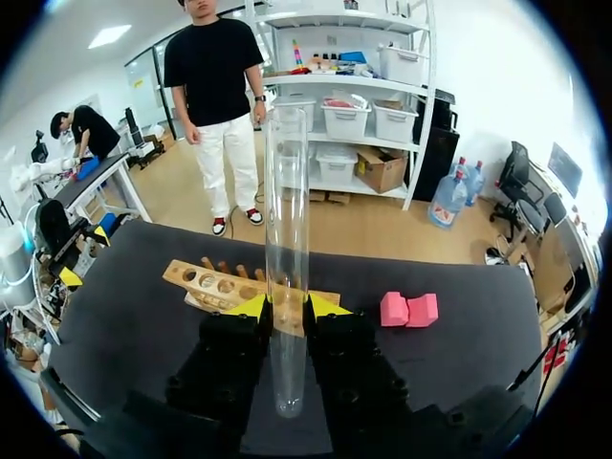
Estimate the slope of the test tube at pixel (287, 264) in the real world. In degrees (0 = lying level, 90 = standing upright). 45 degrees.
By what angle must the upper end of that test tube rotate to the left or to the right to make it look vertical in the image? 0 degrees.
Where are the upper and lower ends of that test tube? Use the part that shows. (288, 107) and (290, 417)
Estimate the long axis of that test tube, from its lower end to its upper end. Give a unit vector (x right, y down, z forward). x=0.00, y=-1.00, z=0.00
